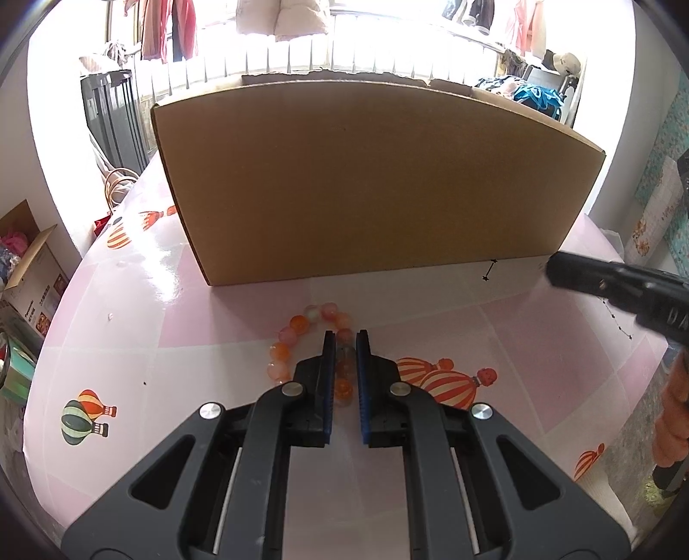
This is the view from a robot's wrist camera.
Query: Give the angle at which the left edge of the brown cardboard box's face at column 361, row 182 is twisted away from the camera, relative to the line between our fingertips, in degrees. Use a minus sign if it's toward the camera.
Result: -9
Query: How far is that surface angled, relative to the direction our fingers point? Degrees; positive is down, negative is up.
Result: 34
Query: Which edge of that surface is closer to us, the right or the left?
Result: left
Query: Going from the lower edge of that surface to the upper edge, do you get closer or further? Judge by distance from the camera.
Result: closer
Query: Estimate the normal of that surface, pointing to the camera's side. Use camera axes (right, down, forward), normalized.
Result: x=0.15, y=0.76, z=-0.63
